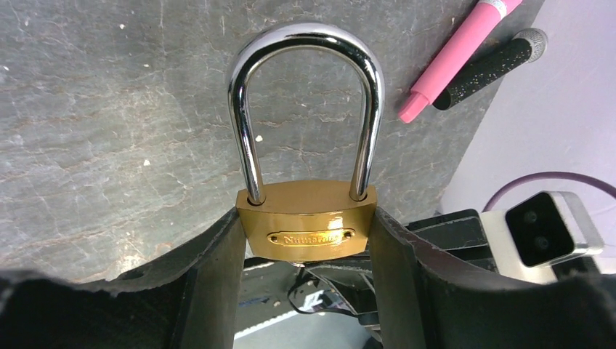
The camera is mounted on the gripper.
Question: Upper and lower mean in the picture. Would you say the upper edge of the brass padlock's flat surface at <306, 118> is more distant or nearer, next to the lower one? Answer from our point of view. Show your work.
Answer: Normal (right, down, forward): x=0.58, y=0.47, z=-0.66
Result: Nearer.

